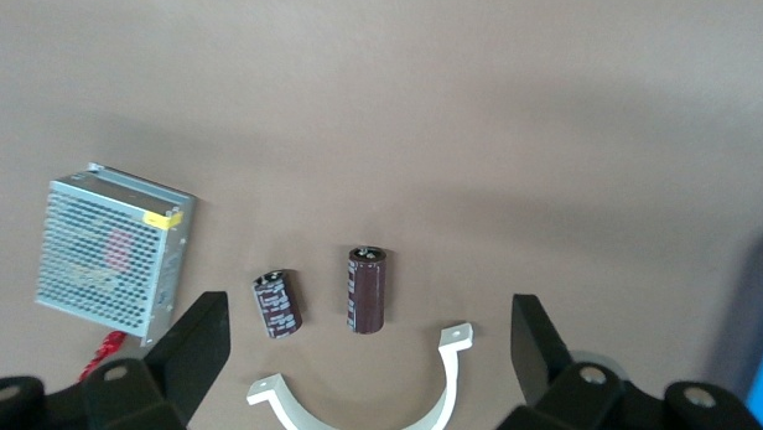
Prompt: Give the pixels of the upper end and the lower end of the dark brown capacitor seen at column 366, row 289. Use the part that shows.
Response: column 367, row 247 and column 365, row 333

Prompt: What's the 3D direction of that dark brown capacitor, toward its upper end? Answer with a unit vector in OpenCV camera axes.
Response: x=0.03, y=-0.95, z=-0.30

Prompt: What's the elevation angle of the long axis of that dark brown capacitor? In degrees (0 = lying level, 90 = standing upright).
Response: 2 degrees

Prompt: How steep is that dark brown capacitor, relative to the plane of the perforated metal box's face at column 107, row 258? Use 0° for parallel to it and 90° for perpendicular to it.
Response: 2 degrees

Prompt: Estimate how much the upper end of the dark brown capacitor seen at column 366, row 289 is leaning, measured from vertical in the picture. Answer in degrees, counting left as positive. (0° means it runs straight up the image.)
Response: -1

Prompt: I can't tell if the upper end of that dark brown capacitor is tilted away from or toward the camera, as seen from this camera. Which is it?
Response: toward

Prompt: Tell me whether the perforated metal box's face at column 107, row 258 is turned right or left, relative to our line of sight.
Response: left

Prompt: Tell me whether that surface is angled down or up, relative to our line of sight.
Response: down

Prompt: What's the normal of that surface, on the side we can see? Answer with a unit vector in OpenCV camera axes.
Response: x=-0.16, y=0.33, z=-0.93

